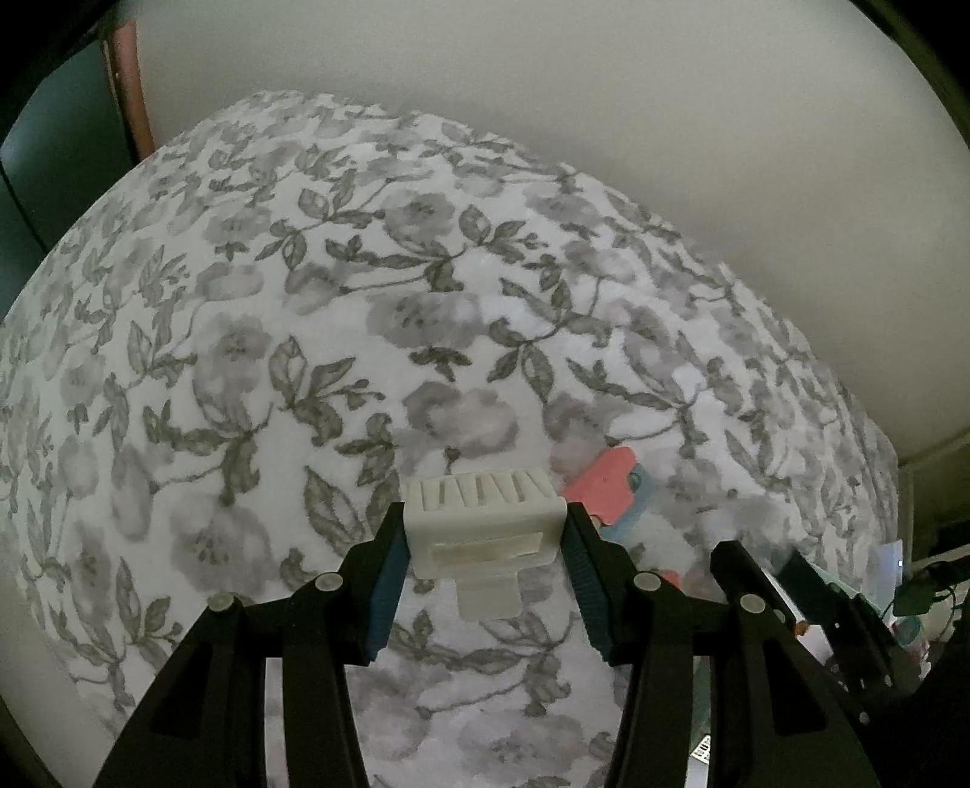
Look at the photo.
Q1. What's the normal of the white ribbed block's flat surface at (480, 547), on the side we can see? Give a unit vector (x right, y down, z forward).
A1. (0.14, 0.41, -0.90)

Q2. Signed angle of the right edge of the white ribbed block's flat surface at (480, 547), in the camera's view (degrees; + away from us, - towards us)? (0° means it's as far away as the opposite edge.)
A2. 11

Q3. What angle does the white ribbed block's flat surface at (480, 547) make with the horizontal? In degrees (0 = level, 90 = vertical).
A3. 49 deg.

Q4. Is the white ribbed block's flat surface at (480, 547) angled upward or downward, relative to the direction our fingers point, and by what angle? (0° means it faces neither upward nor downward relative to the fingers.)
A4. Downward by 13 deg.

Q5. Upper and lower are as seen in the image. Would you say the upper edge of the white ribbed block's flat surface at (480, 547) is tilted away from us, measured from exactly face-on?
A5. No.

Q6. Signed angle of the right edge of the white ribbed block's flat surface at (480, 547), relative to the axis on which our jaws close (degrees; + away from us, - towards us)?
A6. 7

